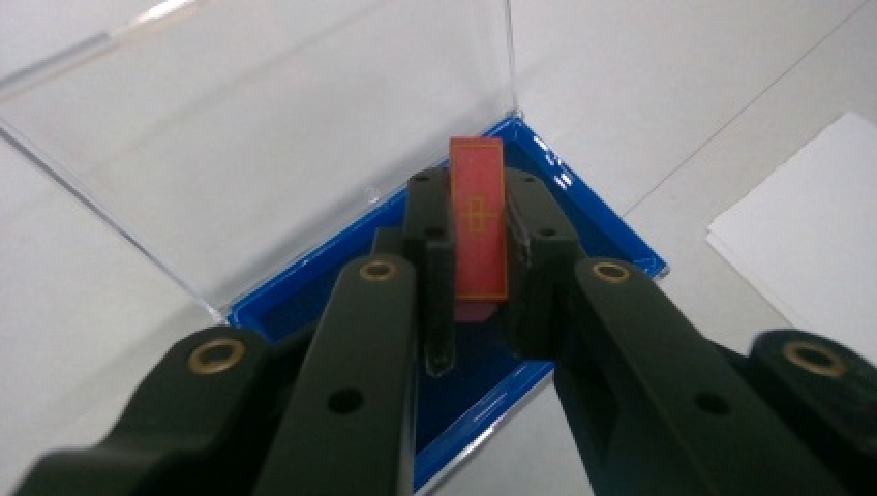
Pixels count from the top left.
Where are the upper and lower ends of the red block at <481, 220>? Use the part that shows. <477, 137> and <486, 301>
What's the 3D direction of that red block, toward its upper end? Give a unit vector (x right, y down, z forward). x=-0.04, y=-0.99, z=0.16
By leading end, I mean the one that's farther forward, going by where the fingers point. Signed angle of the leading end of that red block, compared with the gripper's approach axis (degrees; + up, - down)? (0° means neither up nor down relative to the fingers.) 64
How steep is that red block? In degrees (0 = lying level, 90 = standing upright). 12°
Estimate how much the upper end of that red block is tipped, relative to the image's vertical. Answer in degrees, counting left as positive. 3
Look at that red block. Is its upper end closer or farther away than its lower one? farther away
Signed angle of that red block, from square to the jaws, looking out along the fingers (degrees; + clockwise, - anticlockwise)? -2
